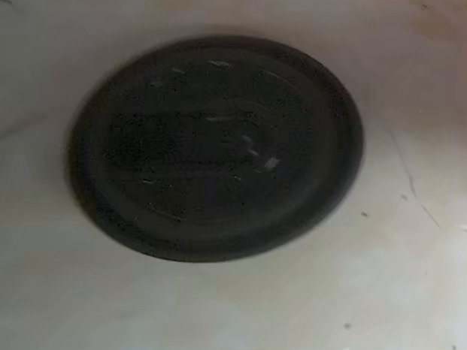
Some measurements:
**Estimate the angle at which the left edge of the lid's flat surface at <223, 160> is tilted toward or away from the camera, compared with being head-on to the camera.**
away from the camera by 9 degrees

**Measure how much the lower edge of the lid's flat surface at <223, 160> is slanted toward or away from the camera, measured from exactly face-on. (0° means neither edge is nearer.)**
toward the camera by 5 degrees

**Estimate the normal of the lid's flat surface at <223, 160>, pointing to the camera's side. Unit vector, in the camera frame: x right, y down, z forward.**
x=-0.14, y=-0.07, z=-0.99

